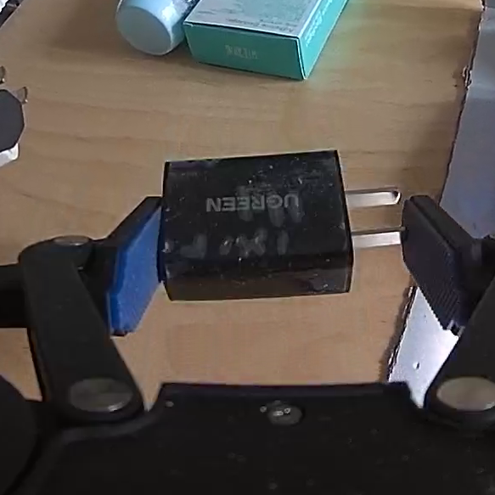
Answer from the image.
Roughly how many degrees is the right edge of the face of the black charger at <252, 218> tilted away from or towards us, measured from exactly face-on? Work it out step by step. Normal (right, down, forward): (-0.10, -0.51, -0.85)
Result: towards by 7 degrees
